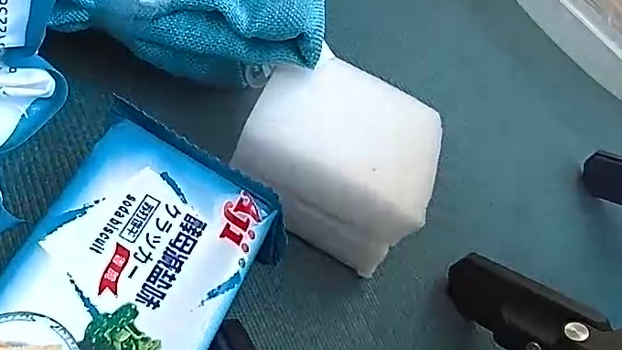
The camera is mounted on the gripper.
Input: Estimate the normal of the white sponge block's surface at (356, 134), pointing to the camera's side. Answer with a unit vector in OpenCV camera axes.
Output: (0.35, -0.56, -0.75)
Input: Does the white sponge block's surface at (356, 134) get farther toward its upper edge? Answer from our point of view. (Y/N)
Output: Y
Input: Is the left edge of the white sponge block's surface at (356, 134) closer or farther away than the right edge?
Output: closer
